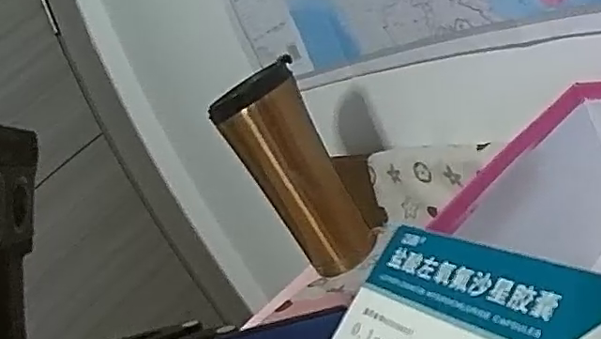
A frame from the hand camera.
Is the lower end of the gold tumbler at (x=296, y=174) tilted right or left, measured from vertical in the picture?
Right

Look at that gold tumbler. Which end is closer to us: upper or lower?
Upper

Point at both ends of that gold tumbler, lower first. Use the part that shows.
(x=351, y=268) and (x=246, y=78)

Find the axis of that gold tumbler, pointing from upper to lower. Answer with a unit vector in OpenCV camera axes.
[0.49, 0.83, 0.27]

